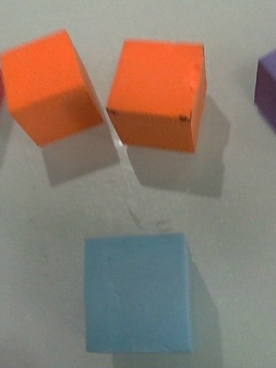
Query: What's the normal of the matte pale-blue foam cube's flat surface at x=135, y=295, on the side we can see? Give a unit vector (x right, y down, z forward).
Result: [-0.17, -0.36, -0.92]
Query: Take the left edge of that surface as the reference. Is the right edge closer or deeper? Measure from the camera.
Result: closer
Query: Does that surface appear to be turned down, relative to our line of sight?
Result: no
